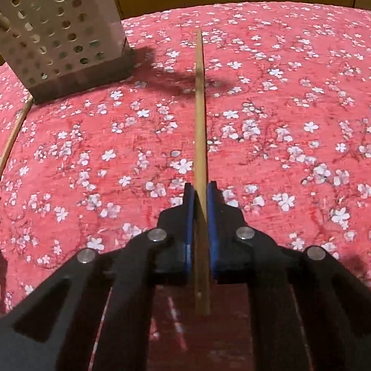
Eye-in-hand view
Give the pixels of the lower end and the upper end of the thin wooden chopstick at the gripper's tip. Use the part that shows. (x=202, y=315) and (x=199, y=28)
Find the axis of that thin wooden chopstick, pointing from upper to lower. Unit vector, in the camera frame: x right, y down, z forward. x=-0.03, y=0.90, z=-0.44
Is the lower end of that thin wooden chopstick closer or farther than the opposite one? closer
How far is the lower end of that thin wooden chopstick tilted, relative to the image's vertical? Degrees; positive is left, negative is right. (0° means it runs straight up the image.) -1
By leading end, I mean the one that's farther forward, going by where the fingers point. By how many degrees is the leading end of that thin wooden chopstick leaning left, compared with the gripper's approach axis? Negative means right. 1
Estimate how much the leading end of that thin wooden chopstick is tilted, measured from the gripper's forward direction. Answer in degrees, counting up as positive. 36
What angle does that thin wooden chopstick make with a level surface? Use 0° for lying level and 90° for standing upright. 1°
